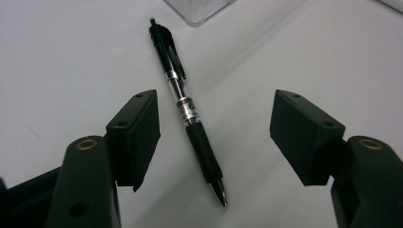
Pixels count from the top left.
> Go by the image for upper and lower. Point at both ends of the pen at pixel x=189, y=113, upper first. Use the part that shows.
x=153, y=18 and x=224, y=206
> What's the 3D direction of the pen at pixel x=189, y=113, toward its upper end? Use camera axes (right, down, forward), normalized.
[-0.35, -0.89, 0.29]
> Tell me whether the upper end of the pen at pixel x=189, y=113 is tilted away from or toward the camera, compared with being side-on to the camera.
away
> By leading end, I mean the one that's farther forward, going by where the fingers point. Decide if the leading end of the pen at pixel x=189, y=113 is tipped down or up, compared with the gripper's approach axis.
up
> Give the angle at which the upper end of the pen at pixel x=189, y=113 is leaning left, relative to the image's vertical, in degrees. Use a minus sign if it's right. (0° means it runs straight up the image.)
21
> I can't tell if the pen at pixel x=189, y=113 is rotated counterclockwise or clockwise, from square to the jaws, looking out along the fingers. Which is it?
counterclockwise
